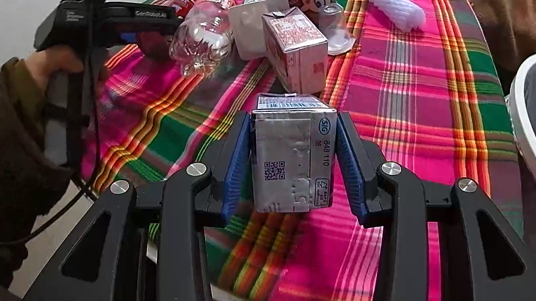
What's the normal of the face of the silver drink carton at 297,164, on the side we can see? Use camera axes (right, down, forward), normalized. [-0.01, 0.27, -0.96]
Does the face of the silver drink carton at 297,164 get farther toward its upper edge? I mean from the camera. No
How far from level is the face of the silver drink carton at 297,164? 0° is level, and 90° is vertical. 50°
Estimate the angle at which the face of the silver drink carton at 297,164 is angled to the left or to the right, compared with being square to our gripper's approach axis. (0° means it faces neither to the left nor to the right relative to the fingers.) 4° to the right
